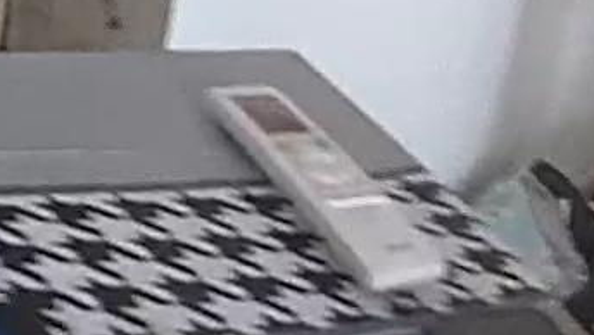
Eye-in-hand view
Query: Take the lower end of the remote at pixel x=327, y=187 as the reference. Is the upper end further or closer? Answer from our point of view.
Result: further
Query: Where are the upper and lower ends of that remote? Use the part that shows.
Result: x=220, y=78 and x=427, y=300
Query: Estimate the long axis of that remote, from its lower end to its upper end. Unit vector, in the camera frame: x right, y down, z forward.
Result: (-0.51, -0.48, 0.72)
